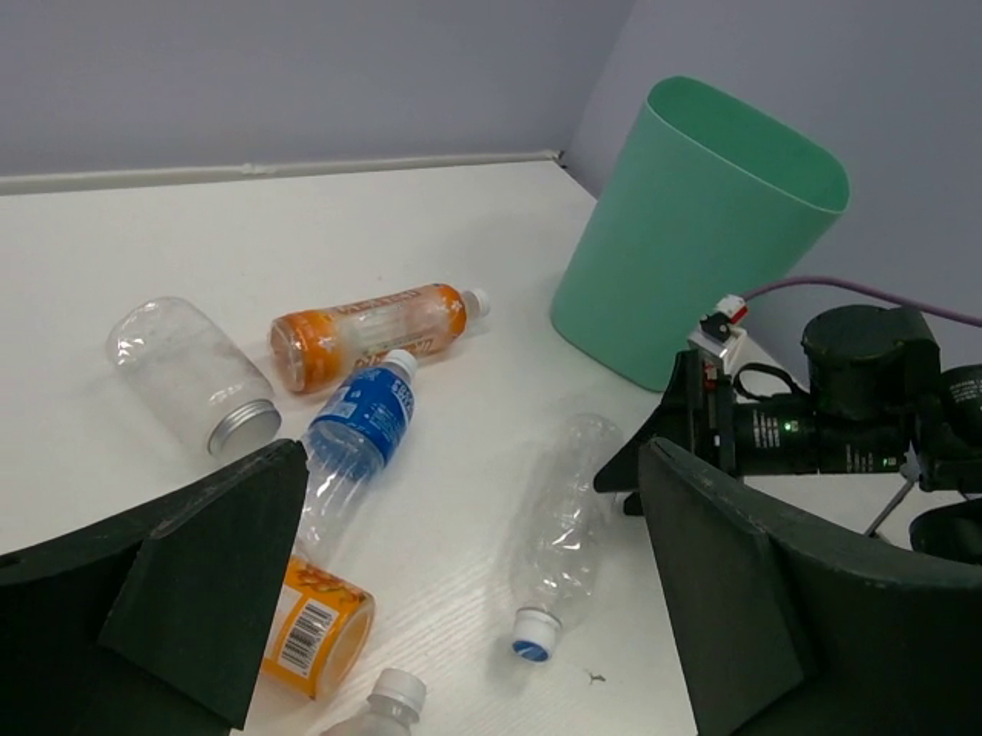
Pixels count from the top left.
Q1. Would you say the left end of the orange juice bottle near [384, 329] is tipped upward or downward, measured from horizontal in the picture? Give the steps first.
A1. Ends: left [275, 360]; right [488, 300]
Result: Down.

